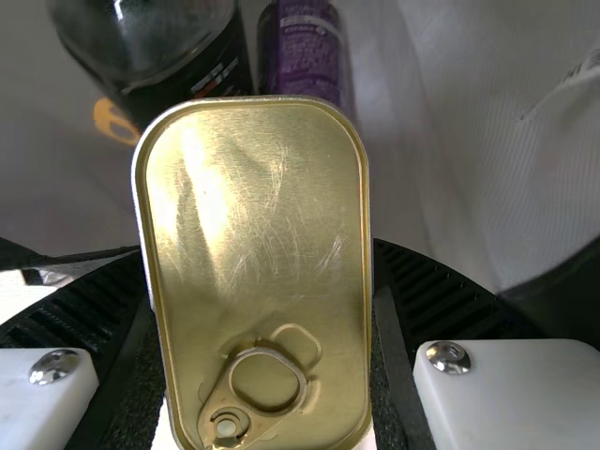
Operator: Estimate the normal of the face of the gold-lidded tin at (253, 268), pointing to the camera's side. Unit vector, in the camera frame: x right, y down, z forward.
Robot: x=0.10, y=0.12, z=-0.99
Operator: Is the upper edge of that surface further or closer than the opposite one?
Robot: closer
